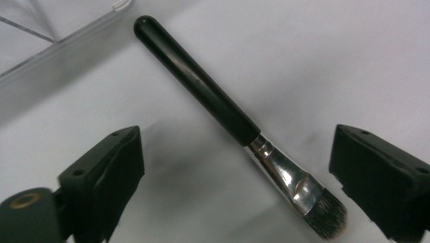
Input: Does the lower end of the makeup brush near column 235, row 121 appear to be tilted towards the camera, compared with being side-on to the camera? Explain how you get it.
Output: Ends: lower column 340, row 232; upper column 137, row 19
Axis, upper to lower (right, down, forward): (0.69, 0.72, 0.11)
Result: no
